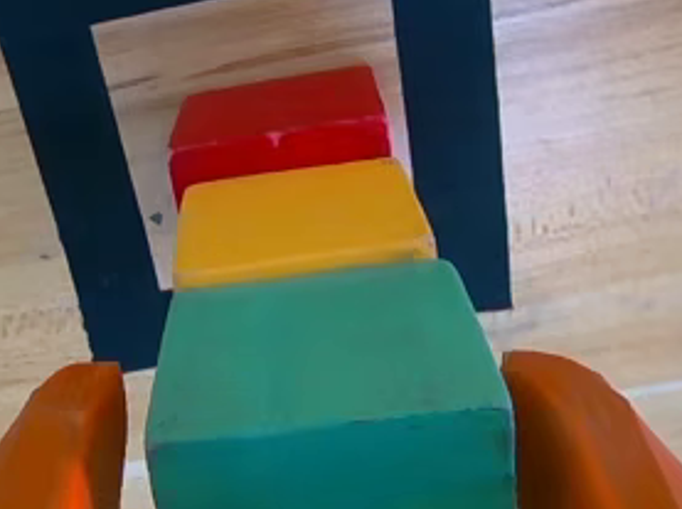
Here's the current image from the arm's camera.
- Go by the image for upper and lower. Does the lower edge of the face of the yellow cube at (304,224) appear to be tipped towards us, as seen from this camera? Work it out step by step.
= Normal (right, down, forward): (-0.08, -0.88, -0.47)
Result: Yes
